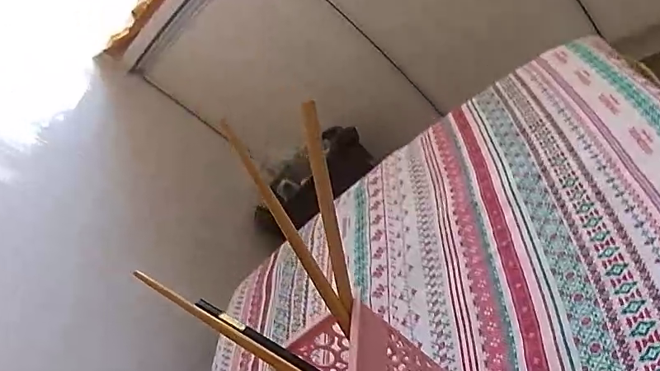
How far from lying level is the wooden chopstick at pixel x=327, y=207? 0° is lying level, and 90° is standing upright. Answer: 53 degrees
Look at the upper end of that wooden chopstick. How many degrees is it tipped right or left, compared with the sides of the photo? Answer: 11 degrees left
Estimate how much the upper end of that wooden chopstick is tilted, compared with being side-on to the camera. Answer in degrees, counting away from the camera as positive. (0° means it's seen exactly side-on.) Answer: -9
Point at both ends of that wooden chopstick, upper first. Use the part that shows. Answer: x=307, y=101 and x=349, y=315
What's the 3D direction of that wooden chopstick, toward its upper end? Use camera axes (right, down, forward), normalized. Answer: [-0.20, -0.97, -0.10]
